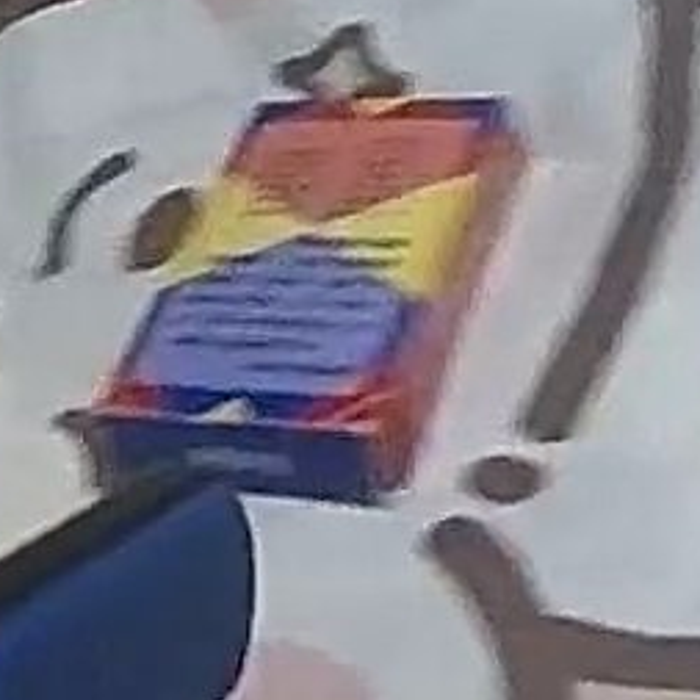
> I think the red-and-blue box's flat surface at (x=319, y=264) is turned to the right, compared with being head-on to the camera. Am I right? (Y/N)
N
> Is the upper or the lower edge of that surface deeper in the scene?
The upper edge
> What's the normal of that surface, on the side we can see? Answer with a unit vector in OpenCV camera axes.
(-0.31, -0.69, -0.65)
